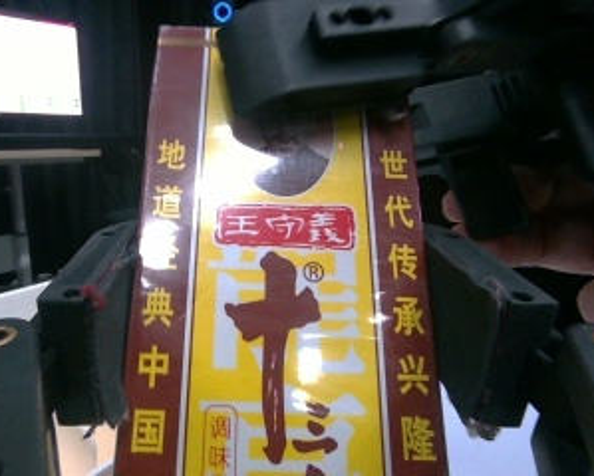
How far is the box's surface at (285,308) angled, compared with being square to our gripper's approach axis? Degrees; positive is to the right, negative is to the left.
-1
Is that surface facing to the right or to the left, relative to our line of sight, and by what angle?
6 deg to the right
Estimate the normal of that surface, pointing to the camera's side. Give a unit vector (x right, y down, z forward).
(0.12, -0.28, -0.95)
